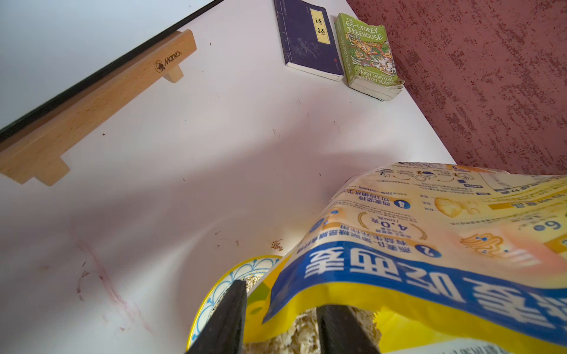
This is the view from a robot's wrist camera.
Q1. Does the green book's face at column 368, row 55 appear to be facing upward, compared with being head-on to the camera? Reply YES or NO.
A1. YES

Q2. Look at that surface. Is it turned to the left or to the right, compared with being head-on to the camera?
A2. right

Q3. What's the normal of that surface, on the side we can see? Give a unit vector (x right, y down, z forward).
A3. (0.37, -0.36, -0.86)

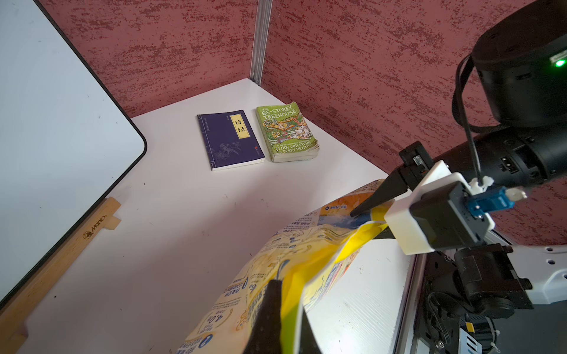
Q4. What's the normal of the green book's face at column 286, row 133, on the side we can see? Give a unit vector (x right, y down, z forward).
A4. (0.15, -0.62, -0.77)

